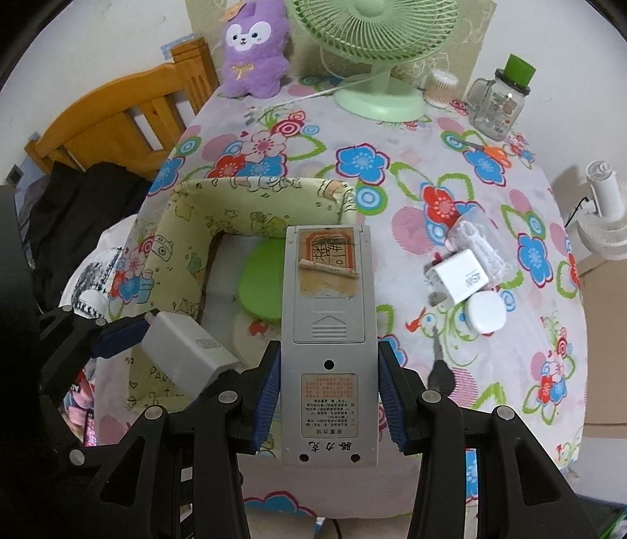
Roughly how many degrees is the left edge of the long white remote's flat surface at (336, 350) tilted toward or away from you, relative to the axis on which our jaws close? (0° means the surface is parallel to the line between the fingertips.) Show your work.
Normal (right, down, forward): (-0.12, -0.33, -0.94)
Line between the fingertips: (1.00, 0.00, -0.06)
Result: 4° away from me

